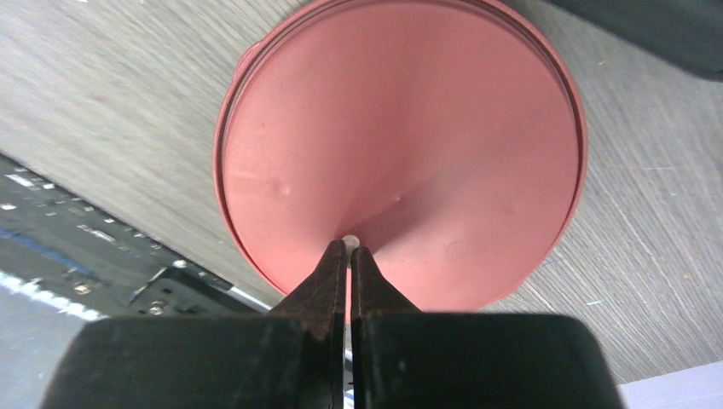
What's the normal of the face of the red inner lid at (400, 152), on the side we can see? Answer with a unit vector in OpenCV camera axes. (-0.02, 0.44, -0.90)
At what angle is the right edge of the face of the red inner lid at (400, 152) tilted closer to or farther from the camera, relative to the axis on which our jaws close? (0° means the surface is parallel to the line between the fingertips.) closer by 2 deg
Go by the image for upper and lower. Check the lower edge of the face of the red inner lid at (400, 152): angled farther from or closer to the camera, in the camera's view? farther
